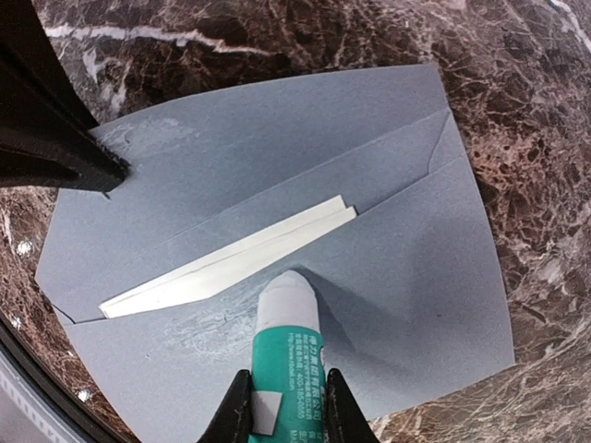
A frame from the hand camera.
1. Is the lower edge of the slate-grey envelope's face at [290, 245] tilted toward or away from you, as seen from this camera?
away from me
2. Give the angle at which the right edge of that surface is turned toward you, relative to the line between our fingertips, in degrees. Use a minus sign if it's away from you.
11
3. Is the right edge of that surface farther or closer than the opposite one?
closer
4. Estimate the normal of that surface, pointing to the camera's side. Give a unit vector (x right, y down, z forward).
(-0.16, 0.21, -0.96)
